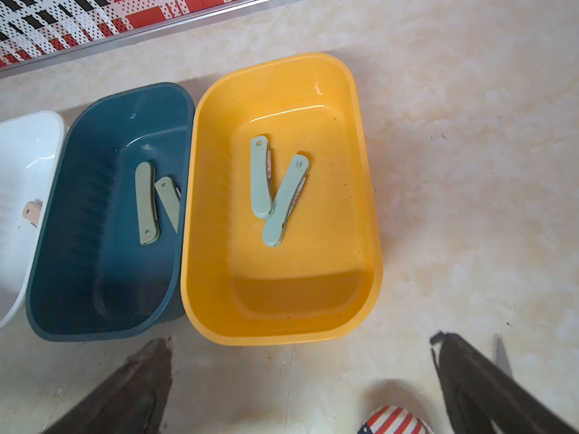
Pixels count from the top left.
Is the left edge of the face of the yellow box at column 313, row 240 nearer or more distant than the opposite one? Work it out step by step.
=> Normal (right, down, forward): [-0.25, -0.29, -0.92]
Result: more distant
